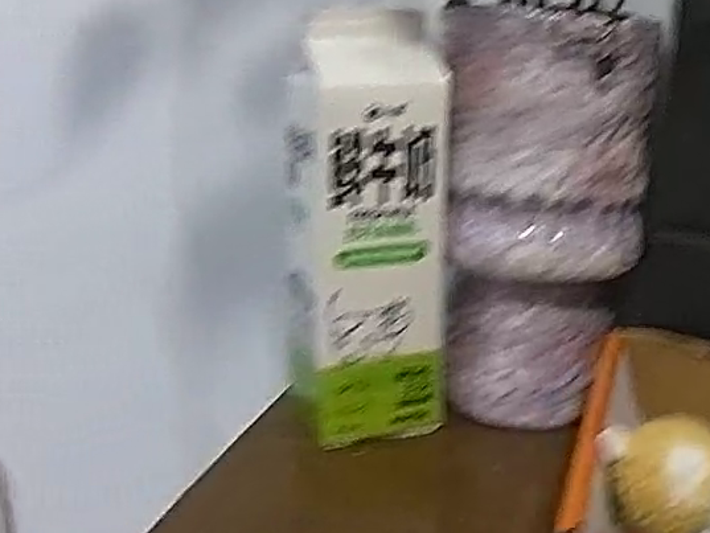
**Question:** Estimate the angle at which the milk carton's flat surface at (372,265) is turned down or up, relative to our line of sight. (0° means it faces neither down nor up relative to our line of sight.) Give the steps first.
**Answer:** Normal (right, down, forward): [0.30, 0.24, -0.92]
Result: 15° down

